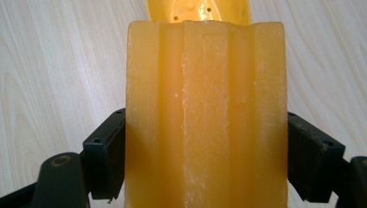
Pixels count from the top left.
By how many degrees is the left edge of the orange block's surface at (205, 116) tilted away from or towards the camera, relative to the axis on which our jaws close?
2 deg away from the camera
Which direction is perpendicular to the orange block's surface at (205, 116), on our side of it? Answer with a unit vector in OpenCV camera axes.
[-0.02, -0.04, -1.00]
